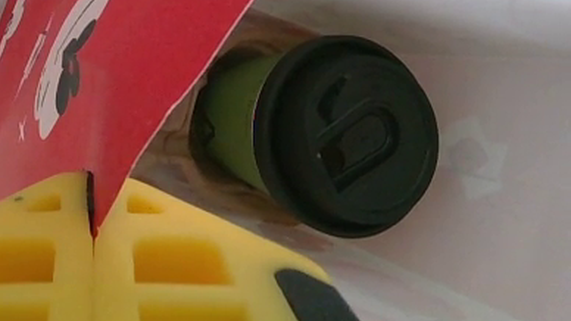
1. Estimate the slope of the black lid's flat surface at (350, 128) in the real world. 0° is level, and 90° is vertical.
8 deg
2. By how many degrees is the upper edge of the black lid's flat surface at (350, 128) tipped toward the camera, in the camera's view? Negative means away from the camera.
3
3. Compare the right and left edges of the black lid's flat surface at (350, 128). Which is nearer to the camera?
Left
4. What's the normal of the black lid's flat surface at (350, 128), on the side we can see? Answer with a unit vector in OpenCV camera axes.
[0.45, 0.10, -0.89]
